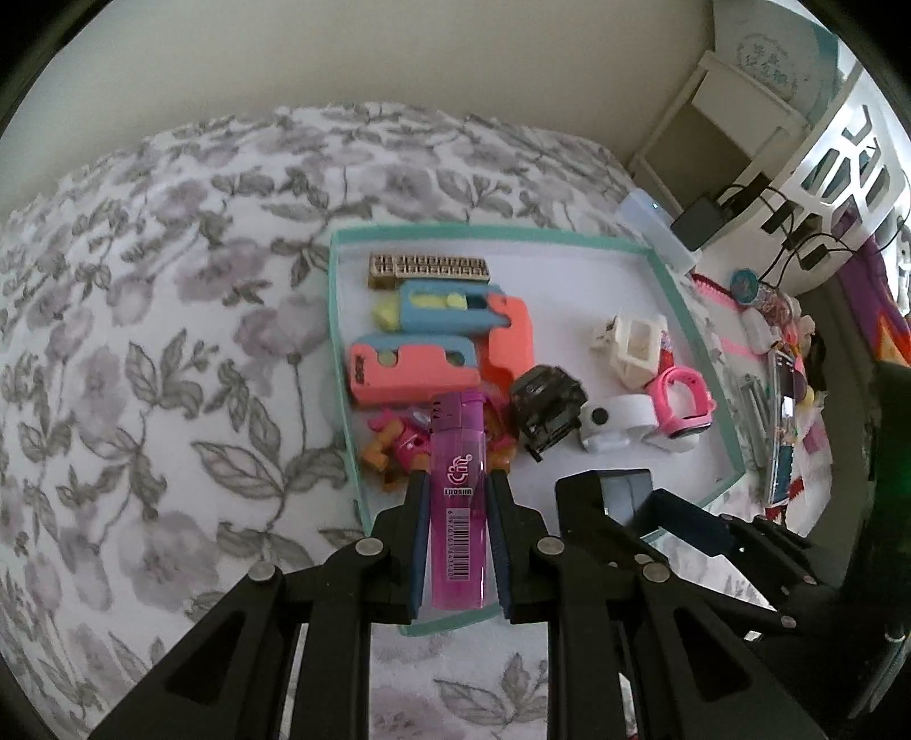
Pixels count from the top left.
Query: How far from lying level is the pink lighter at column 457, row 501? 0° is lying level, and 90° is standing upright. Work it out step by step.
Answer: Ends: upper column 456, row 391; lower column 458, row 610
Axis, lower to upper (right, down, forward): x=-0.01, y=-0.97, z=0.26
Up: x=0.24, y=-0.41, z=-0.88
Result: 9 degrees
